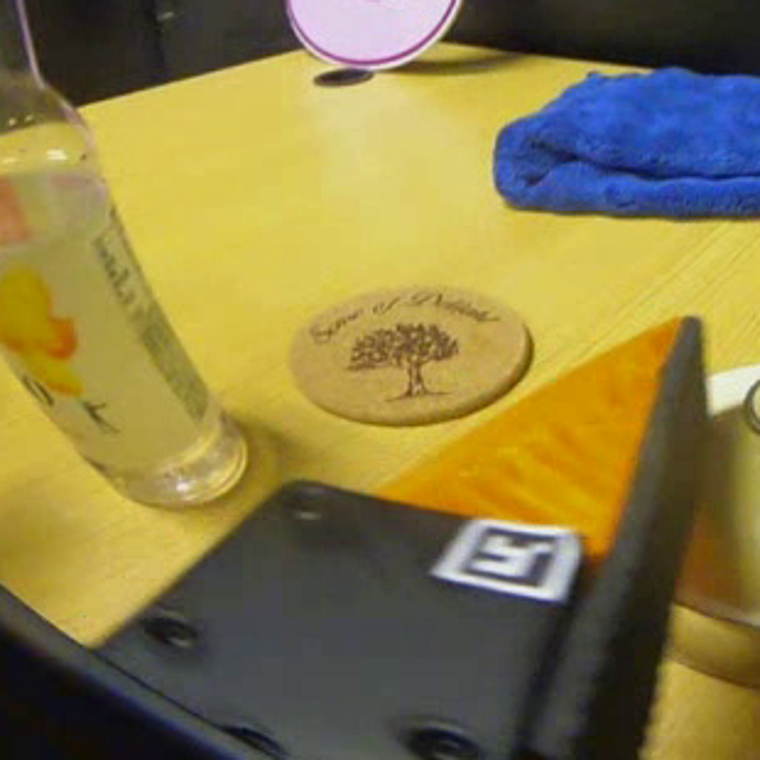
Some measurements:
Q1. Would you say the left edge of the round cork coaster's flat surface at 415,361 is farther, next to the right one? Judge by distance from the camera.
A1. yes

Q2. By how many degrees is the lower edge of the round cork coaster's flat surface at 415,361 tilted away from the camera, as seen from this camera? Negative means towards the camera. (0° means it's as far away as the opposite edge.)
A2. -52

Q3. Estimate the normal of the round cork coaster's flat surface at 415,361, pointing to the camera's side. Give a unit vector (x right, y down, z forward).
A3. x=-0.26, y=-0.75, z=-0.61

